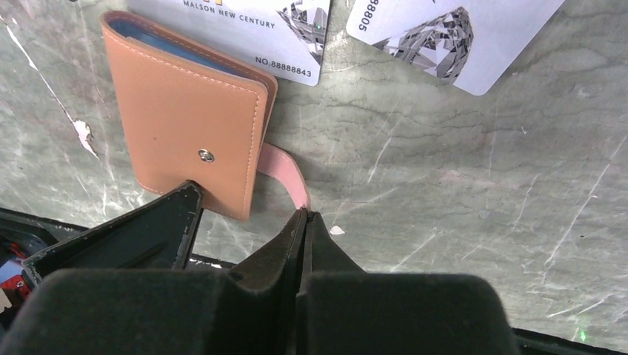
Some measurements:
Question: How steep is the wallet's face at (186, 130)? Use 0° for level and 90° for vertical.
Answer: 3°

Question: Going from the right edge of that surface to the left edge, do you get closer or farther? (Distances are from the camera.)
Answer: farther

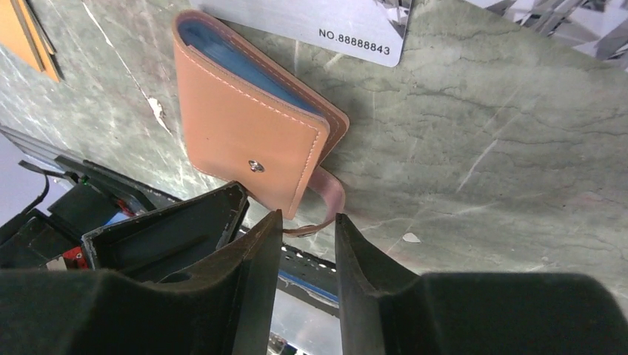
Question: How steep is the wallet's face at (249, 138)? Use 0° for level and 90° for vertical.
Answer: 4°

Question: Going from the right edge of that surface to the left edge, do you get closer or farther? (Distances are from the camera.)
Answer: farther

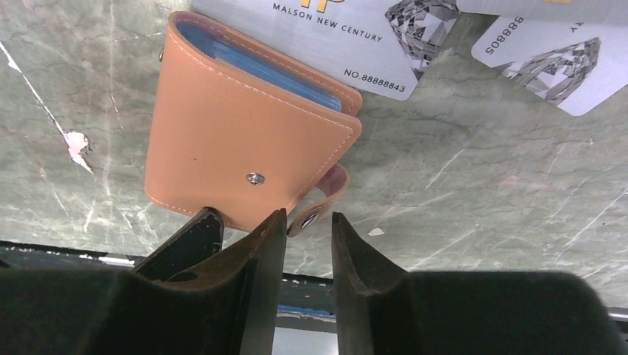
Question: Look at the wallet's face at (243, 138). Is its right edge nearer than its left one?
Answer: yes

